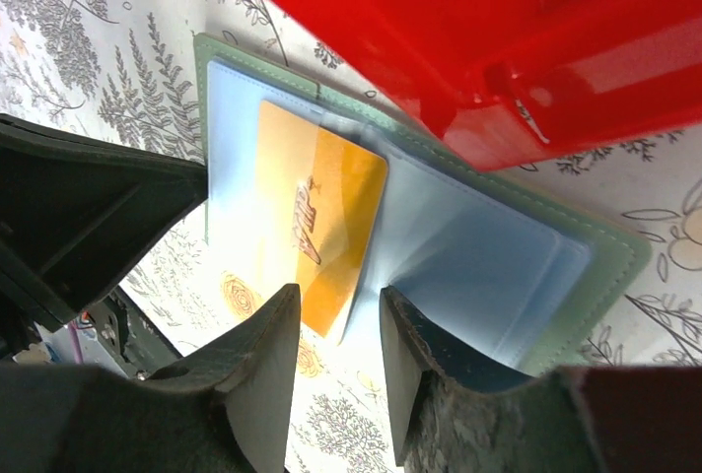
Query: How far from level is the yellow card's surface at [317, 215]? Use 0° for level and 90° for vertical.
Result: 2°
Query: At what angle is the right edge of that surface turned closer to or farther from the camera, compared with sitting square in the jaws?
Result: closer by 35°
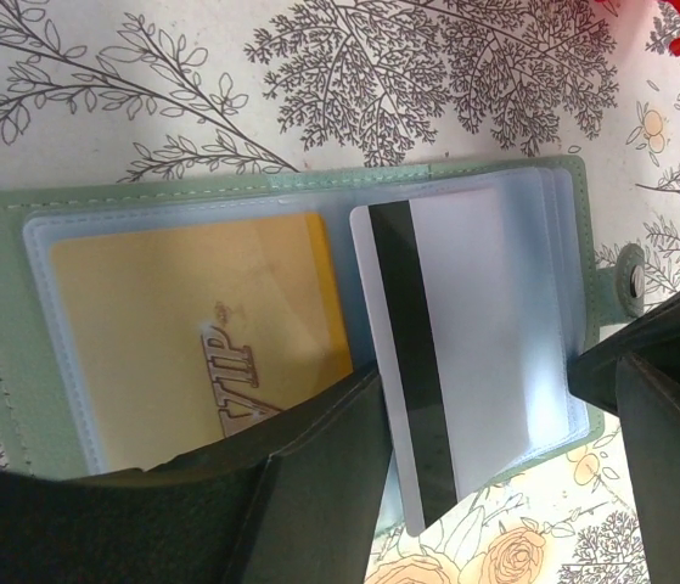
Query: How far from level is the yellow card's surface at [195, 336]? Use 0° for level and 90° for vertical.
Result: 2°
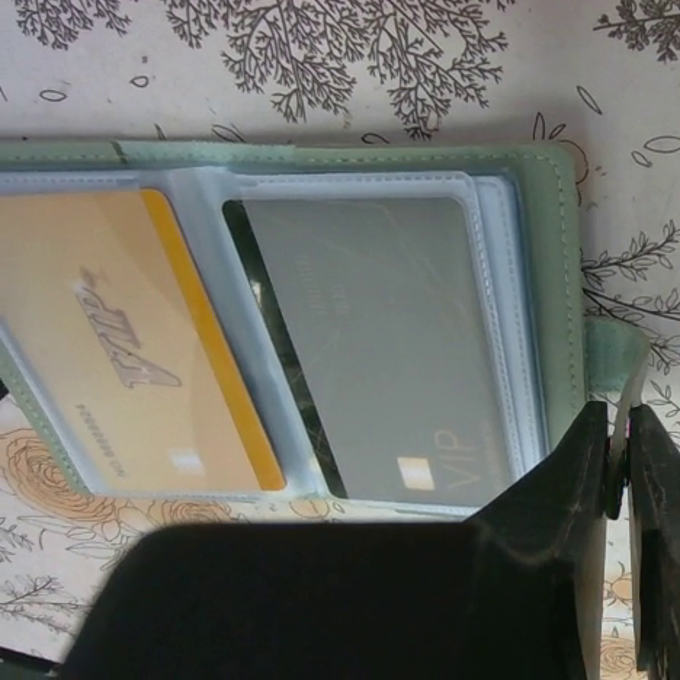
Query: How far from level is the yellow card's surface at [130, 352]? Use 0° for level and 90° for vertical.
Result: 2°
